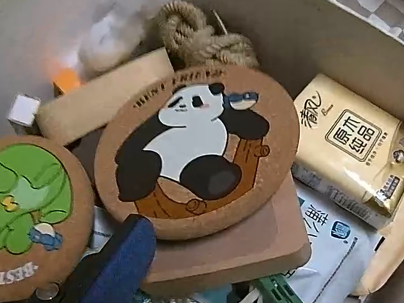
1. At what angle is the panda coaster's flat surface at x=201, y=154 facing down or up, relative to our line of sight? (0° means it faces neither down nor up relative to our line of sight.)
40° up
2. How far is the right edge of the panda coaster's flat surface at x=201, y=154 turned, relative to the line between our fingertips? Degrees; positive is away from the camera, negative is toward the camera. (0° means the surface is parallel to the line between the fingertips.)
-5
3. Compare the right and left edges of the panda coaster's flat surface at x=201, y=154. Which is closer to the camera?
the right edge
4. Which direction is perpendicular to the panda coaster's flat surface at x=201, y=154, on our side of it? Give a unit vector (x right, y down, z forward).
x=-0.29, y=-0.62, z=-0.72
